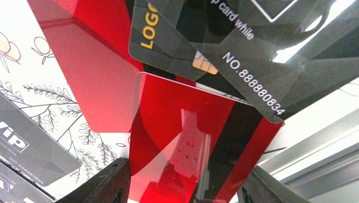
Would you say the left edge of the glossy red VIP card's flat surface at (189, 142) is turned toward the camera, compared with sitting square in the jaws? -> no
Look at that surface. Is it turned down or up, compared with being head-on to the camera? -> down
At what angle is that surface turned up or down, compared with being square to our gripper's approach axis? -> 5° down
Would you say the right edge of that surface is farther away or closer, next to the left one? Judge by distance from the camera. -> closer
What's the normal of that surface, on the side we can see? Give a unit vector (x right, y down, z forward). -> (-0.23, 0.49, -0.84)
